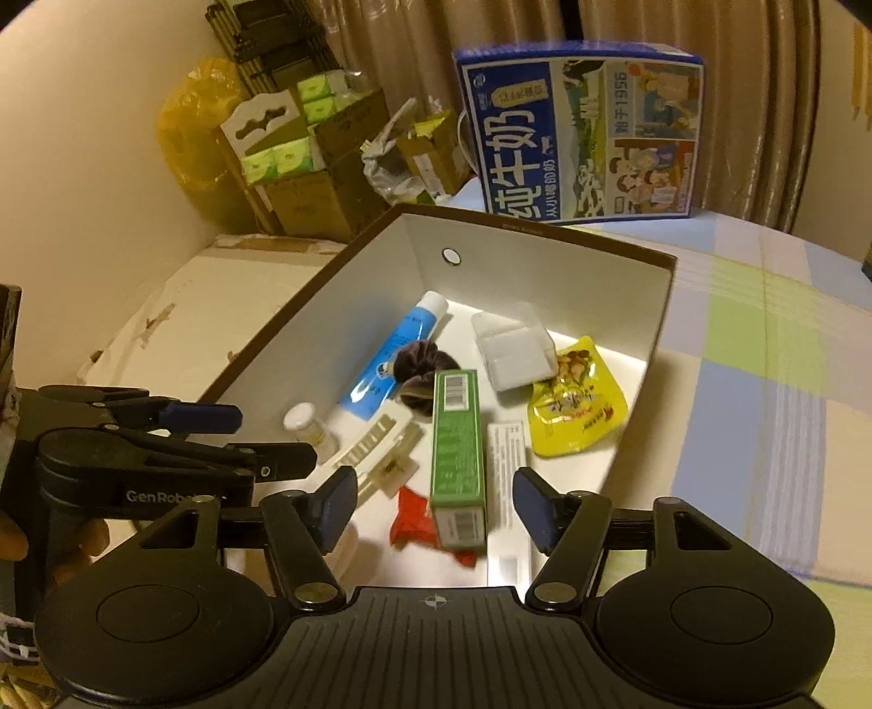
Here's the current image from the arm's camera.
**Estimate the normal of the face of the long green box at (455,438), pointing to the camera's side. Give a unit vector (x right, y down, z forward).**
[-0.13, -0.81, -0.57]

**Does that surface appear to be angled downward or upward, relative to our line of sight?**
upward

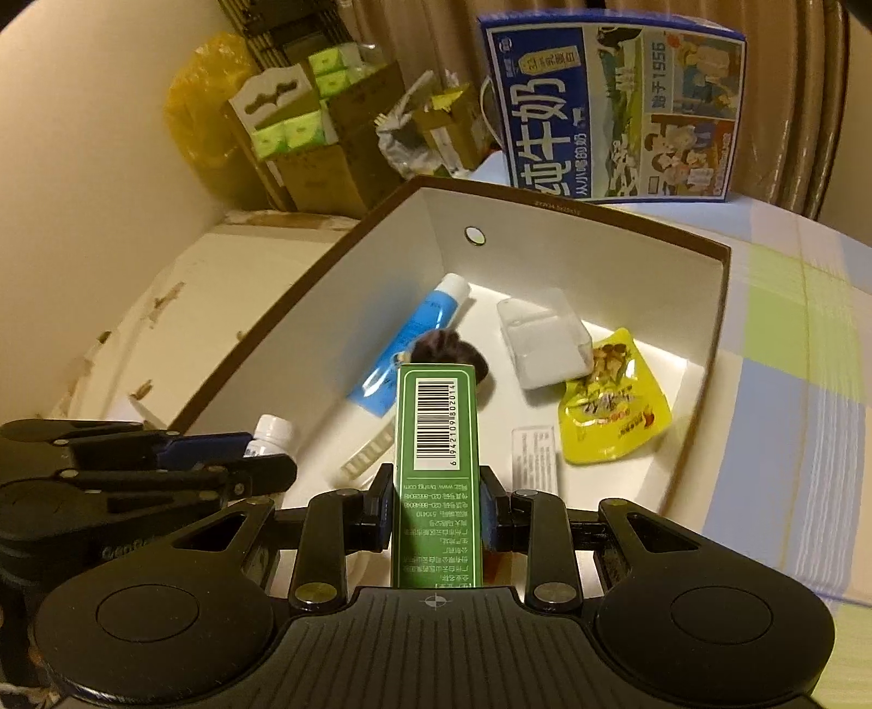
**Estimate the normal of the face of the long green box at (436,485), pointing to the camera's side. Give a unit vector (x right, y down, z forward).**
[-0.04, -0.53, -0.84]

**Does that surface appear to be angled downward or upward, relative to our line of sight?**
upward

